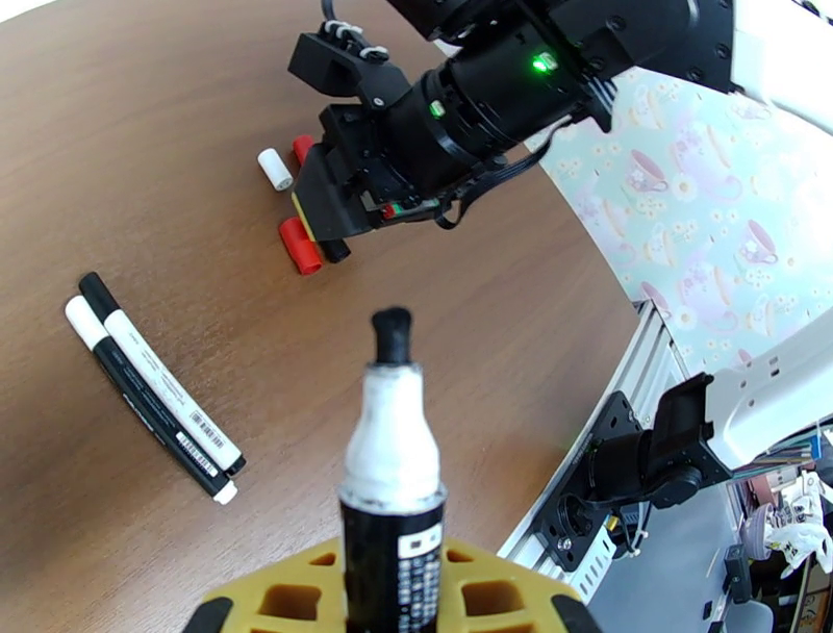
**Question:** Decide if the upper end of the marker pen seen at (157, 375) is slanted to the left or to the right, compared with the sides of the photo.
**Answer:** left

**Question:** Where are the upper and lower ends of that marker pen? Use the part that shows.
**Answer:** (85, 275) and (240, 469)

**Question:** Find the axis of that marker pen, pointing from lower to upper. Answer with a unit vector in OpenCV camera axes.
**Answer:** [-0.67, -0.74, -0.09]

